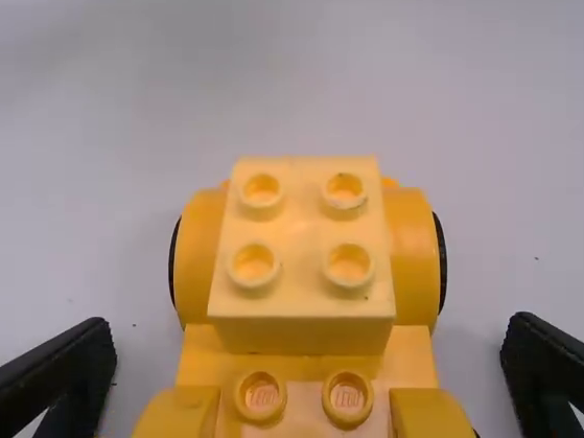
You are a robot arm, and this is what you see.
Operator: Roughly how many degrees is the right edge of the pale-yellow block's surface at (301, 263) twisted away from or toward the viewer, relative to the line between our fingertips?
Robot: toward by 1°
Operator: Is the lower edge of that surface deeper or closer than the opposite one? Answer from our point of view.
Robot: closer
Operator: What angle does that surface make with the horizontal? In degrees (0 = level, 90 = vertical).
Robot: 3°
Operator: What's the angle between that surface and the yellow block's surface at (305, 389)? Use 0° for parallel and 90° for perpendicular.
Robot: 6°
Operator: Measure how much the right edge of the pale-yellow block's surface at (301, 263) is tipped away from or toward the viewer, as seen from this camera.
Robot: toward by 2°
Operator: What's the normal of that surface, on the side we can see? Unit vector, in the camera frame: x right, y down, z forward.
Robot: (-0.06, -0.54, -0.84)
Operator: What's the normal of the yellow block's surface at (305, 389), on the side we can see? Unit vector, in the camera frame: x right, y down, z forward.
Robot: (-0.05, -0.63, -0.78)
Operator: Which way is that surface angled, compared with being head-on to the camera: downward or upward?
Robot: up
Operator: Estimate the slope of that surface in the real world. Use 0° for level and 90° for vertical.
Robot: 3°
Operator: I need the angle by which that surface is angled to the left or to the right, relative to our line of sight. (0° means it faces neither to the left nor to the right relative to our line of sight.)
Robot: left by 1°
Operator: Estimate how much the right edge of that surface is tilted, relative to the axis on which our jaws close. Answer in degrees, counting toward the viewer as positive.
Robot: 1
